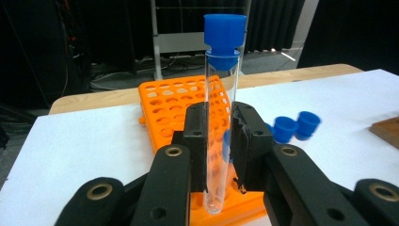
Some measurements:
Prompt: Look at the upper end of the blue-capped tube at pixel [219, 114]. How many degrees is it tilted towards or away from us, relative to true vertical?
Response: Away from us by 7 degrees

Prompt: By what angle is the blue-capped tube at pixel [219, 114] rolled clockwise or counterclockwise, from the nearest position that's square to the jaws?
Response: 0 degrees

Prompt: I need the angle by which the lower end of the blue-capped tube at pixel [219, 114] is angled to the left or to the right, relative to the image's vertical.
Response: To the left by 3 degrees

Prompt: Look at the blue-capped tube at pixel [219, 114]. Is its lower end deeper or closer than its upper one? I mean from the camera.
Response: Deeper

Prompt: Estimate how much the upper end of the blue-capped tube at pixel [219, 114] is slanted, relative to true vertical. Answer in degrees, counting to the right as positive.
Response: -4

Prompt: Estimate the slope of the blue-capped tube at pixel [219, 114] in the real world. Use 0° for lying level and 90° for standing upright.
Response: 82 degrees

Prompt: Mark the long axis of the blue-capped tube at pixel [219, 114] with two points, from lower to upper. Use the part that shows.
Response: [214, 213] and [224, 14]

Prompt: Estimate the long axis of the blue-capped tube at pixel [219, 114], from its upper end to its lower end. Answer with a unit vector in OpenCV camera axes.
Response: (0.00, 0.88, 0.47)

